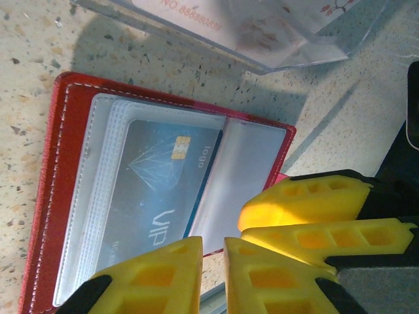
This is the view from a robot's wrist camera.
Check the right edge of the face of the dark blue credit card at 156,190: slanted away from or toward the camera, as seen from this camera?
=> Away.
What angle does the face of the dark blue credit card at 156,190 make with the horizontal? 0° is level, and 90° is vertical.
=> 1 degree.
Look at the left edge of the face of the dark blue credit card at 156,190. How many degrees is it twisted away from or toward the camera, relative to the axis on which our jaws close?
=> 43 degrees toward.
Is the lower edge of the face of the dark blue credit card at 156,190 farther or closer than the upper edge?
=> Farther.
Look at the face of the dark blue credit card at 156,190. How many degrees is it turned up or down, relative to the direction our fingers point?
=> 7 degrees down.
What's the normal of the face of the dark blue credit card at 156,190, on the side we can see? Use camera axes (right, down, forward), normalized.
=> [0.67, 0.41, -0.62]
